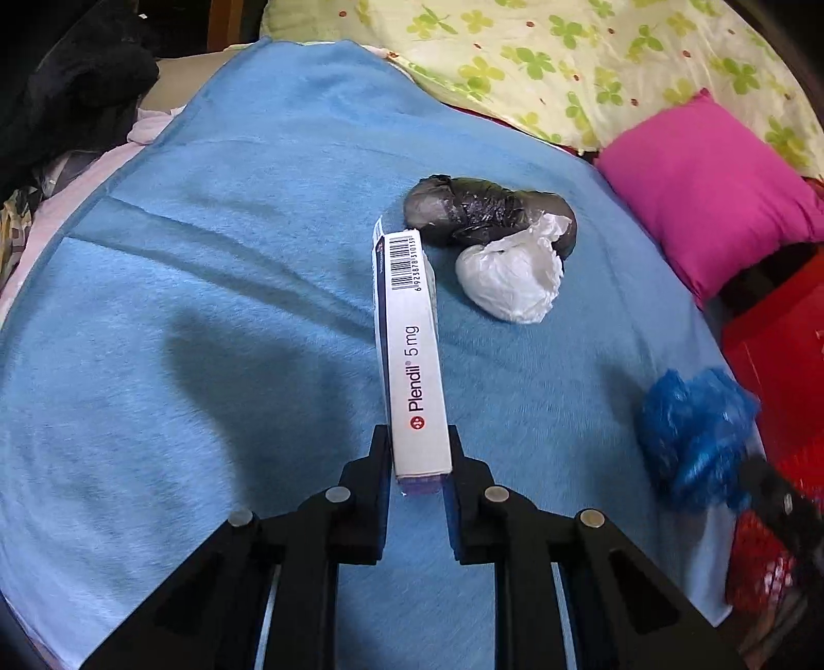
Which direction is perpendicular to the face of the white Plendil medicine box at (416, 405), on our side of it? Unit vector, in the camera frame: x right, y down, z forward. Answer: [0.00, -0.45, -0.90]
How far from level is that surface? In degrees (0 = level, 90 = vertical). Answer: 15°
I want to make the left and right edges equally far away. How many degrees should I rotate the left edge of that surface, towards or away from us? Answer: turn it 1° away from us
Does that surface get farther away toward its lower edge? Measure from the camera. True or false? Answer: false
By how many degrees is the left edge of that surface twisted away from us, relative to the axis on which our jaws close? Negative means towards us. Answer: 1
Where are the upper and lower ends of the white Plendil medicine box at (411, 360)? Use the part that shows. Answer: (399, 231) and (423, 490)
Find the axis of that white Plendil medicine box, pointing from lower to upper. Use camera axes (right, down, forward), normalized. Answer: [-0.09, -0.87, 0.49]
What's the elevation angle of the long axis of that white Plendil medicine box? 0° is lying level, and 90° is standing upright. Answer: 2°
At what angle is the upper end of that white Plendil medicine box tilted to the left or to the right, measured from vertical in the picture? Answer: 5° left
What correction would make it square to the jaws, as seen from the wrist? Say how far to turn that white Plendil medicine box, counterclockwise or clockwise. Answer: turn it 6° CW
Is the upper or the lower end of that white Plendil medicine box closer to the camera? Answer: lower
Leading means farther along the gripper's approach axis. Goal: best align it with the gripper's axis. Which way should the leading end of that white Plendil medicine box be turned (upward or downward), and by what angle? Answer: turn it 49° down
